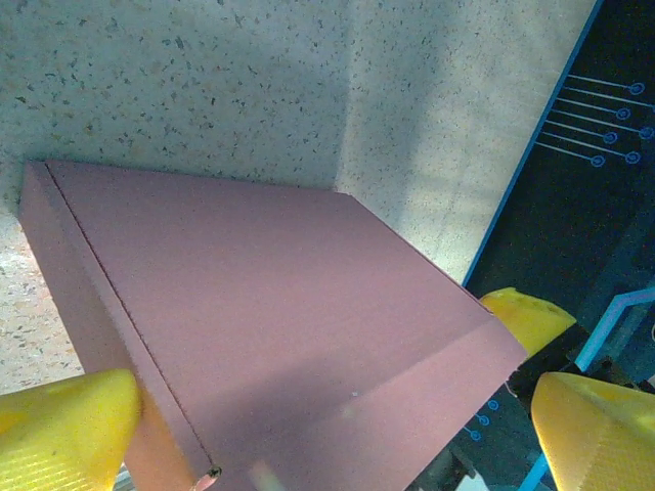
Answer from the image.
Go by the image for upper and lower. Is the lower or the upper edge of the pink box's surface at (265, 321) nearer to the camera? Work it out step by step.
Normal (right, down, forward): [0.44, -0.79, -0.43]
Result: the lower edge
